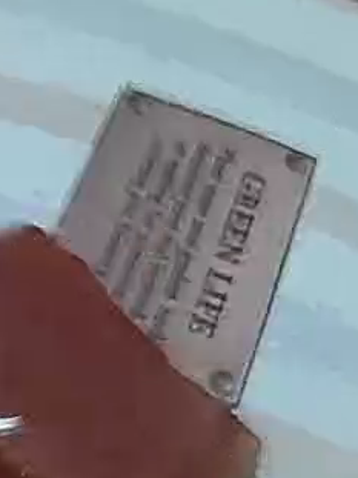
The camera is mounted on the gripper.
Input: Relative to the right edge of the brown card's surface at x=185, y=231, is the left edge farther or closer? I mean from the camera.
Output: closer
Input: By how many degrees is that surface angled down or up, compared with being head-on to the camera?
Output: 32 deg up
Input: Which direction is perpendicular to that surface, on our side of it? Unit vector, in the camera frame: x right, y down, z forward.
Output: x=0.20, y=-0.52, z=-0.83
